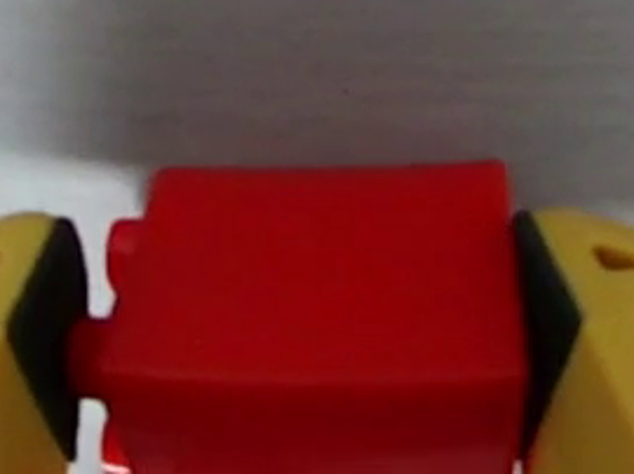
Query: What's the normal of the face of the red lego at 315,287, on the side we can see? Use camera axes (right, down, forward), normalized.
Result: x=-0.05, y=-0.74, z=-0.67
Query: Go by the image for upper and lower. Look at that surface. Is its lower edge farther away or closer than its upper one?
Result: closer
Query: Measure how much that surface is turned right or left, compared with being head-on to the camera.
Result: 4° left
